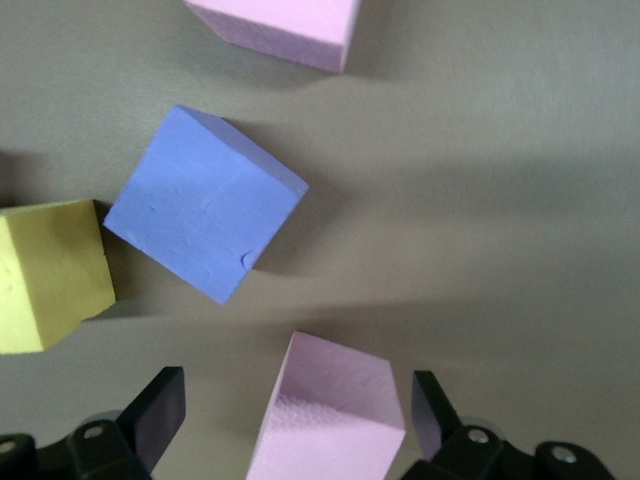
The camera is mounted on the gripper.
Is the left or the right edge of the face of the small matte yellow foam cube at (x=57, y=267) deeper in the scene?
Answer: The right edge
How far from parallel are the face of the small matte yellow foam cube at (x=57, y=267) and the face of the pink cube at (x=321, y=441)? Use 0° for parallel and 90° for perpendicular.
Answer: 88°
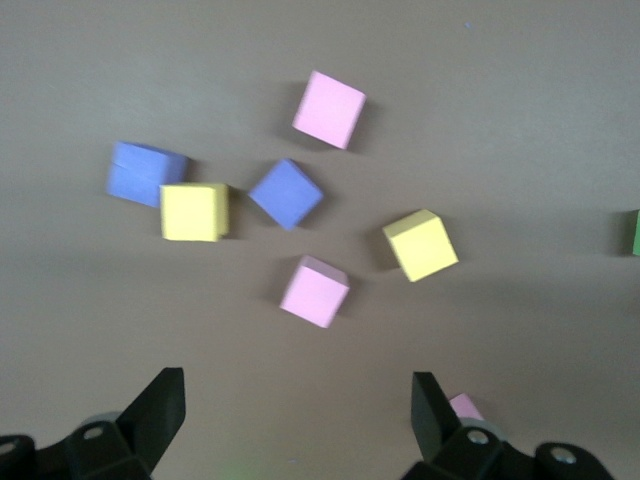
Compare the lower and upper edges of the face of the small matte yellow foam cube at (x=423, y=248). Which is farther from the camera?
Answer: The lower edge
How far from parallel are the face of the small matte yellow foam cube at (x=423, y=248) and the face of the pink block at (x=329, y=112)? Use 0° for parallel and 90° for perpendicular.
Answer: 2°
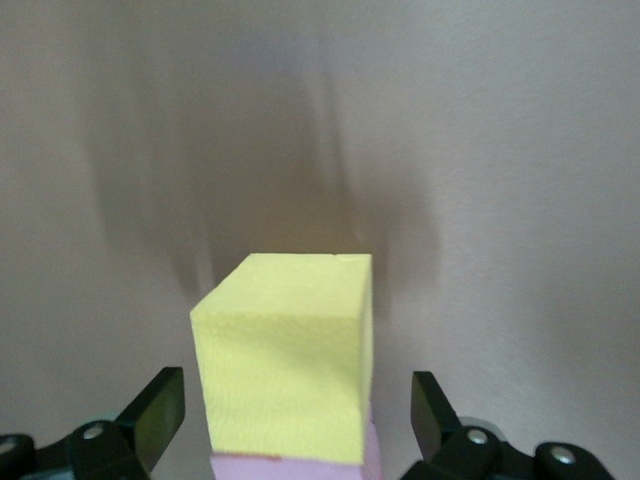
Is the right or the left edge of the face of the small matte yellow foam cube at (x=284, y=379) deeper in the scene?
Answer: The left edge
